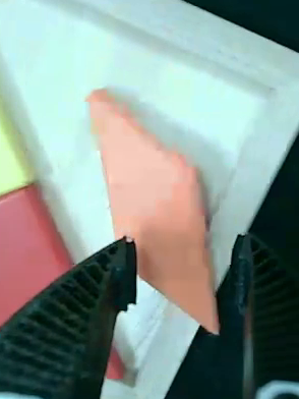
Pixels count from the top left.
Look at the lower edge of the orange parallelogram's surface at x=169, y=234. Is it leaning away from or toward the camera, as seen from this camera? away from the camera
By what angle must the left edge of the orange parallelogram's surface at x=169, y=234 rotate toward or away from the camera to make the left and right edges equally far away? turn it toward the camera by 4°
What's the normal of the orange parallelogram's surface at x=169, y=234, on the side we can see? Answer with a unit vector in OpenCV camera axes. [-0.11, 0.25, -0.96]
